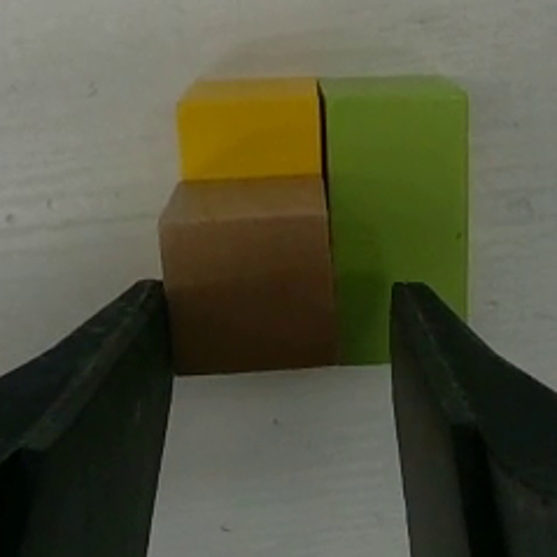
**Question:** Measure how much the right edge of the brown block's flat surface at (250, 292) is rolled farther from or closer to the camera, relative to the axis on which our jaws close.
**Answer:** 0°

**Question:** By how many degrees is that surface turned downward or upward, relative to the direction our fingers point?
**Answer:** 32° up

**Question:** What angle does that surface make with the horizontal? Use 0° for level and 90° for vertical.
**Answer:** 2°

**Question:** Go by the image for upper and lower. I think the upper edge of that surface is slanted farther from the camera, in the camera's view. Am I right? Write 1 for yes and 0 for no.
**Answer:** 0

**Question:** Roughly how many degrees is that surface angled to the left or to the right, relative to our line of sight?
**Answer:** 4° left

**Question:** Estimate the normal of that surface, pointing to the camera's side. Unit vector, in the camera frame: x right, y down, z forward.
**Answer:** x=-0.03, y=0.36, z=-0.93

